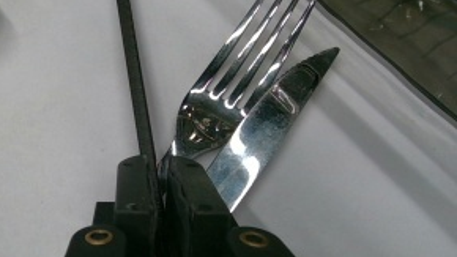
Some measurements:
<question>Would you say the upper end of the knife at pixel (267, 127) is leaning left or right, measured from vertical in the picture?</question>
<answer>Right.</answer>
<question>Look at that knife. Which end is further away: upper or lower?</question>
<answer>Upper.</answer>
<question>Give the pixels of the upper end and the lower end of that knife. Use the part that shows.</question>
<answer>(327, 43) and (215, 199)</answer>
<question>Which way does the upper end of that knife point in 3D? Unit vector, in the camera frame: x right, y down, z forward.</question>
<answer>[0.53, -0.74, 0.40]</answer>
